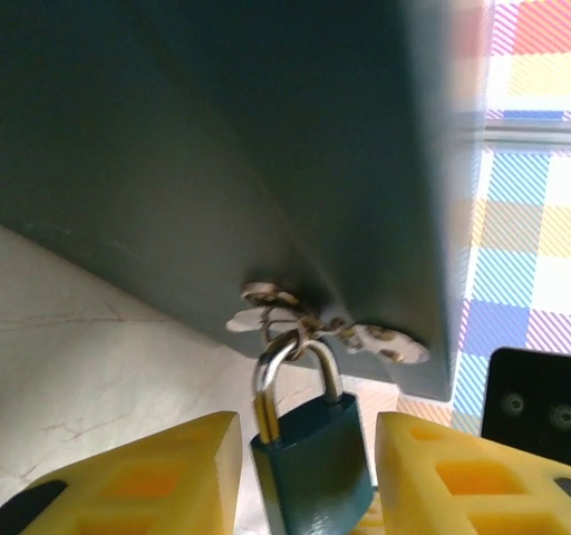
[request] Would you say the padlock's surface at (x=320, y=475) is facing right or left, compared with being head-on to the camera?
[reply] right
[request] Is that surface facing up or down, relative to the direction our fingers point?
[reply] up
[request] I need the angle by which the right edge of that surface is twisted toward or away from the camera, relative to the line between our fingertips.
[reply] 37 deg away
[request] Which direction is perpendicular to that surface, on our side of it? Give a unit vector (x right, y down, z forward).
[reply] (0.57, 0.00, -0.82)
